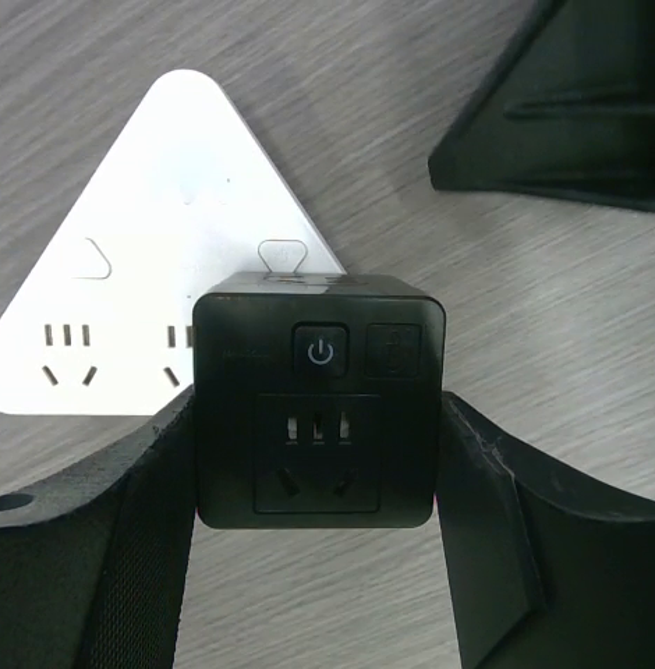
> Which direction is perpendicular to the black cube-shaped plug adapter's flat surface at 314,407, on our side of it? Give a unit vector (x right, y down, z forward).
[-0.01, 0.19, -0.98]
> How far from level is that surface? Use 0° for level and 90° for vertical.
11°.
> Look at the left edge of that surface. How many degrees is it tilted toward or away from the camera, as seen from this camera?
Away from the camera by 2°.
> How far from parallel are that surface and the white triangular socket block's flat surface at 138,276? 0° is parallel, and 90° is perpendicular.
1°.
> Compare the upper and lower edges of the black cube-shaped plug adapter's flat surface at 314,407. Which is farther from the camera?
The lower edge.
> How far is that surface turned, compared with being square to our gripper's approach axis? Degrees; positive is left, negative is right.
0
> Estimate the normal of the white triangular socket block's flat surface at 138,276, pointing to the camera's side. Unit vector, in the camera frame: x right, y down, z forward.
[0.01, 0.17, -0.99]
